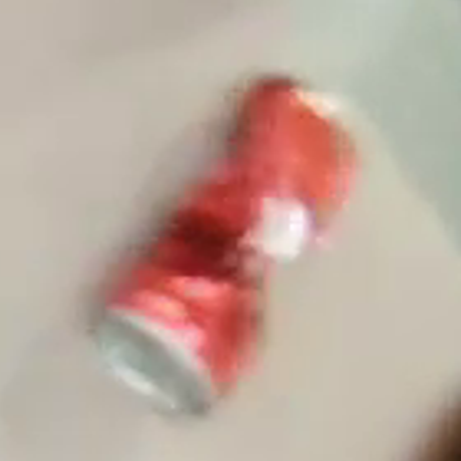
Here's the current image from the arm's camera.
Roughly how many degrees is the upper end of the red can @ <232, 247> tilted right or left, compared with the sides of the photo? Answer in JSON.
{"direction": "right", "degrees": 33}

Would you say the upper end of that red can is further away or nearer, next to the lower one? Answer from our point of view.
further away

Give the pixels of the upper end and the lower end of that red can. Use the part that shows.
<324, 98> and <133, 392>

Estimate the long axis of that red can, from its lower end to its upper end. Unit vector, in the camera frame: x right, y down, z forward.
x=0.50, y=-0.69, z=0.53

